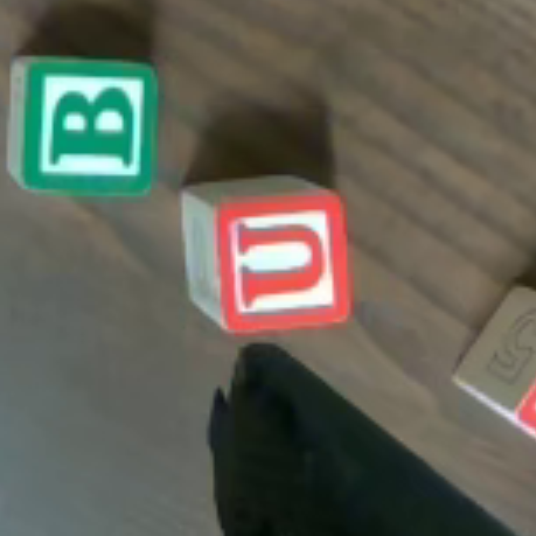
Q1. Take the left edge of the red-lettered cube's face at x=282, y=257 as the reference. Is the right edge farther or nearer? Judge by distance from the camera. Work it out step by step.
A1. Normal (right, down, forward): x=0.29, y=0.20, z=-0.94
Result: Farther

